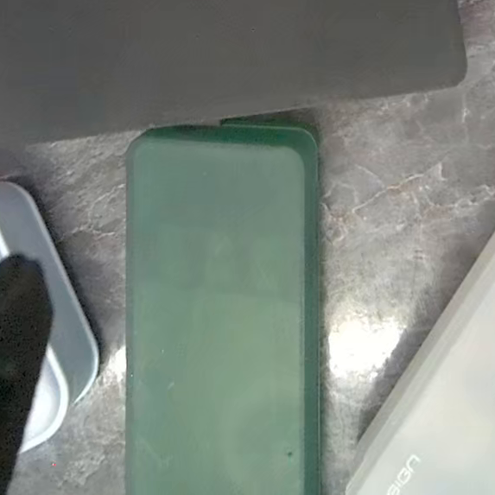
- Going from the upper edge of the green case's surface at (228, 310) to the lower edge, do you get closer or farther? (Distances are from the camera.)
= Farther
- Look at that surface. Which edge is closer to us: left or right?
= The right edge
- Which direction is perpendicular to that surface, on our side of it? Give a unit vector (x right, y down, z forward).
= (-0.26, 0.36, -0.89)
